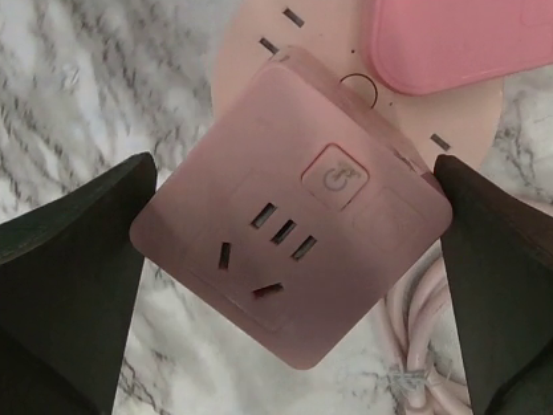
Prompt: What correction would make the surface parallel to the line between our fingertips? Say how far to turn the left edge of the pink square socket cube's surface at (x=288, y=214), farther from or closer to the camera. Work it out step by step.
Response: Normal (right, down, forward): x=-0.09, y=0.36, z=-0.93
Line between the fingertips: x=1.00, y=0.01, z=-0.08
Result: Turn it closer to the camera by 1°.

